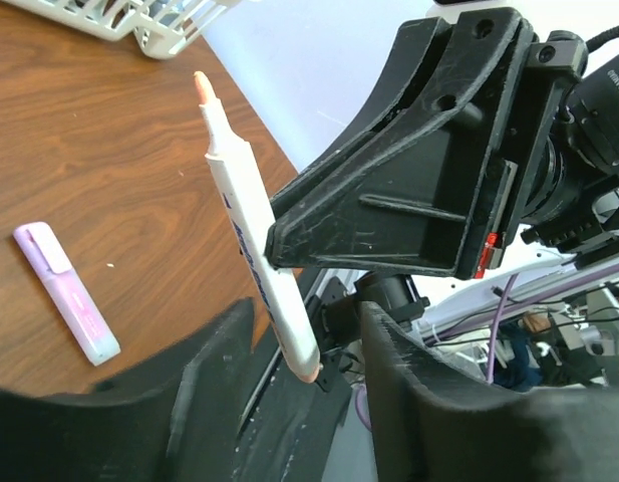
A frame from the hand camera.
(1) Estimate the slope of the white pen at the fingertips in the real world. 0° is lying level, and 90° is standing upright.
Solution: 24°.
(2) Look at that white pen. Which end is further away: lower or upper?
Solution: The lower end.
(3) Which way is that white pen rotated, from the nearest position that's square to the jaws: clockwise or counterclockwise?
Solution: Counterclockwise.
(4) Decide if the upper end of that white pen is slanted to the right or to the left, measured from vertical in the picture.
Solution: To the left.
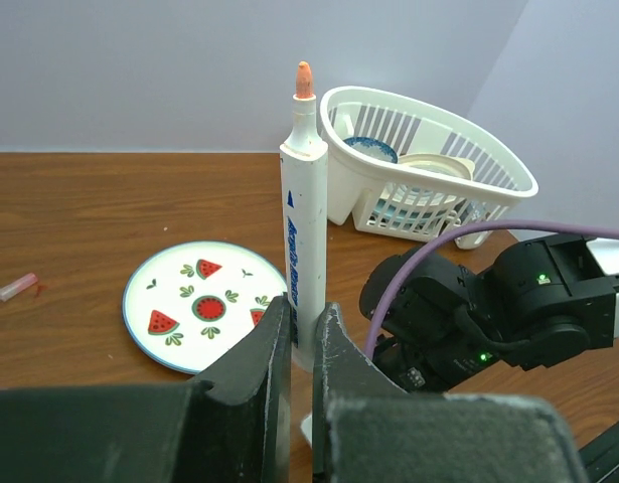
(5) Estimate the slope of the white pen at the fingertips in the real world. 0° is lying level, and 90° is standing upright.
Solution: 74°.
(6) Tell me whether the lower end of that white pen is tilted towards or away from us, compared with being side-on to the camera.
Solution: Away from us.
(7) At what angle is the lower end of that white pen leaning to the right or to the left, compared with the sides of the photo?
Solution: 1° to the right.
